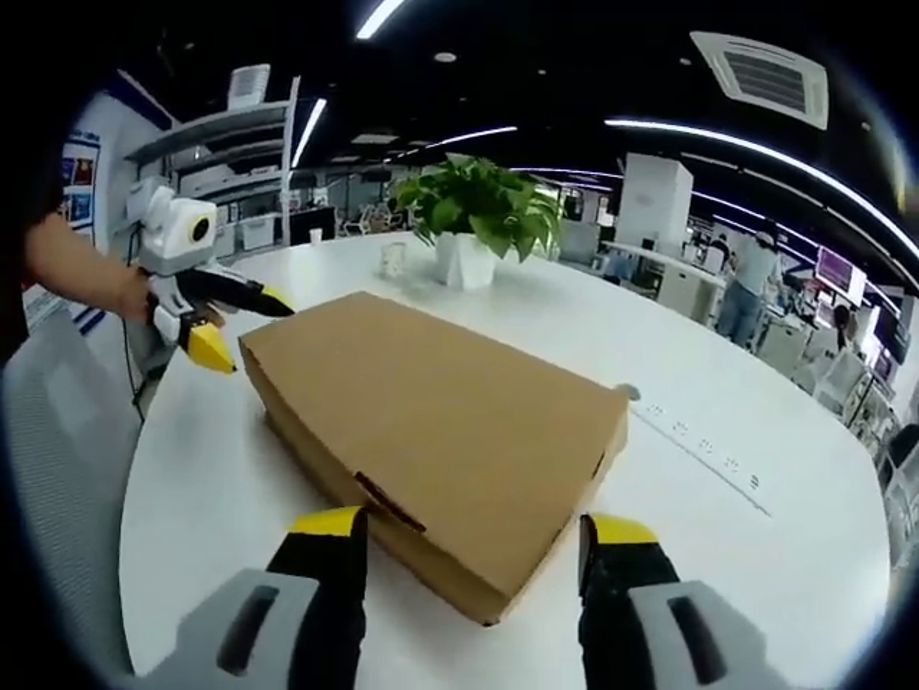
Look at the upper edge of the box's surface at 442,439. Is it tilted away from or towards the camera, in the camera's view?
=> Away from the camera.
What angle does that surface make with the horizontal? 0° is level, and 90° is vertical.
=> 4°.
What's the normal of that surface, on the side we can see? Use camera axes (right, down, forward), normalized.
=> x=-0.01, y=-0.88, z=-0.48
